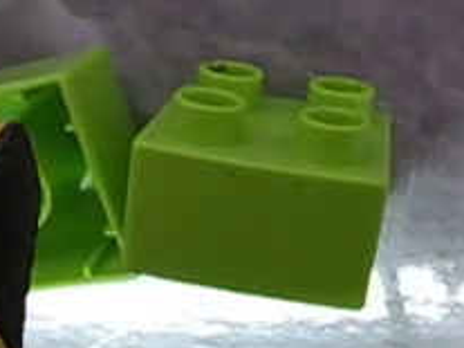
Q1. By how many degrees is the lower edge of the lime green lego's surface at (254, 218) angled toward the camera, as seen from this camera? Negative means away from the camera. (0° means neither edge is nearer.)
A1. -25

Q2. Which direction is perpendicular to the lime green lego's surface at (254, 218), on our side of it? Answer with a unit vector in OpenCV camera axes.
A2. [-0.16, 0.37, -0.92]

